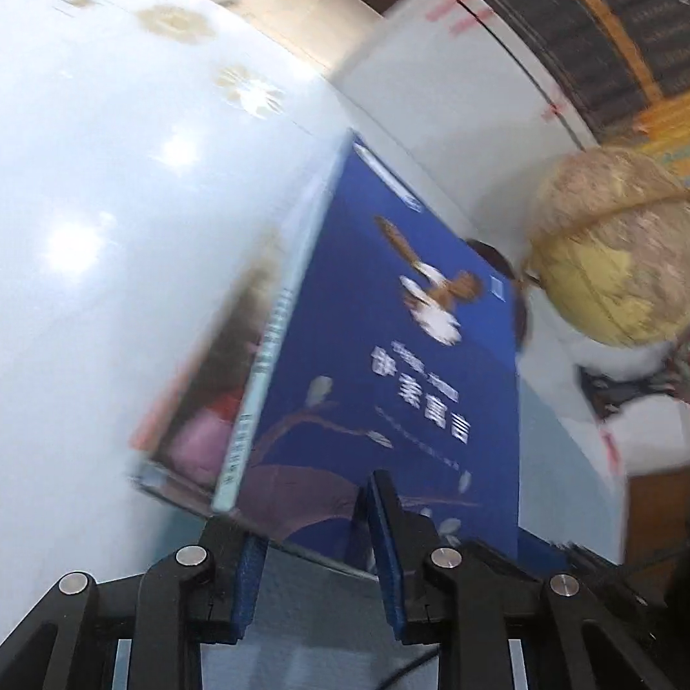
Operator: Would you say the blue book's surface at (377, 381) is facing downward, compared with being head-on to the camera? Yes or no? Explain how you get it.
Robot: Normal (right, down, forward): (0.61, -0.37, -0.70)
Result: No.
